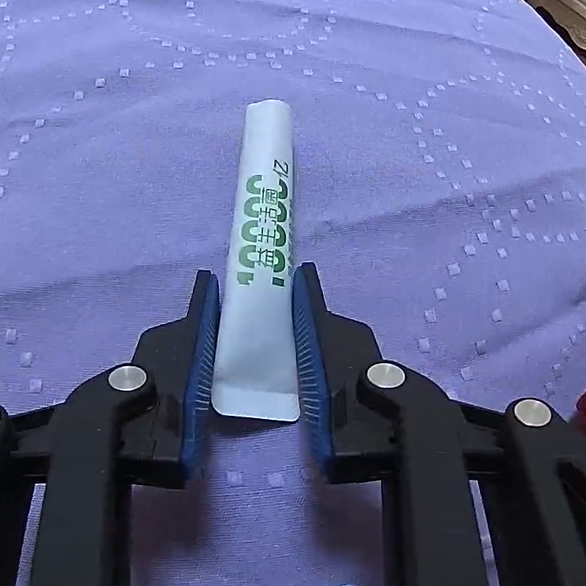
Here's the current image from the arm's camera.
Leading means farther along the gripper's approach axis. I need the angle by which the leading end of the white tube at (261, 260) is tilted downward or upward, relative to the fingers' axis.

38° upward.

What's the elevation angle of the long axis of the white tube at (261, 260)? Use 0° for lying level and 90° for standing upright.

2°.

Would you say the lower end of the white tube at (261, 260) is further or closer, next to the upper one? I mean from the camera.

Closer.

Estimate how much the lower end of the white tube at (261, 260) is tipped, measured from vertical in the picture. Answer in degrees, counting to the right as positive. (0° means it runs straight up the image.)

-3

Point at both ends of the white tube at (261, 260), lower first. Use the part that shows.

(251, 420) and (270, 100)

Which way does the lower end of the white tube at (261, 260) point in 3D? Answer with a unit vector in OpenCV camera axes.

x=-0.02, y=0.93, z=-0.38

